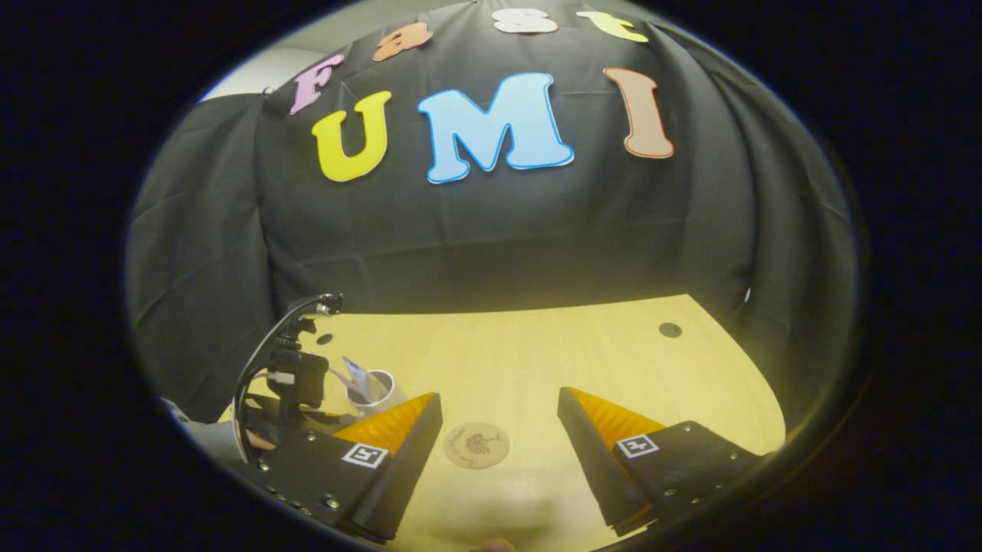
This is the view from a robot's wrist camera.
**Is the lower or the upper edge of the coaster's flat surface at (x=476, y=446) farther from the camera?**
upper

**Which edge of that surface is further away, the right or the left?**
left

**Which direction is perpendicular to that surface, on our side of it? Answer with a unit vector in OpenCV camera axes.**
x=-0.13, y=-0.89, z=-0.43

